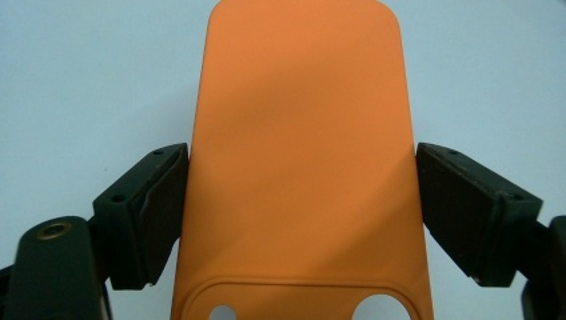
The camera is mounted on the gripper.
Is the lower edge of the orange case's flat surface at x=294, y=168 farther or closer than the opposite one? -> Closer.
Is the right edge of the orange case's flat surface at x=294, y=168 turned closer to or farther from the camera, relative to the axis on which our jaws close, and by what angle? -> 3° farther from the camera.
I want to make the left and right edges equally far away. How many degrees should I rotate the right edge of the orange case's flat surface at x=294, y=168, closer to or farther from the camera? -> Turn it 5° closer to the camera.
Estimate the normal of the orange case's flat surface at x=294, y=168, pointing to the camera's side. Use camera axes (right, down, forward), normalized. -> x=0.05, y=-0.25, z=-0.97
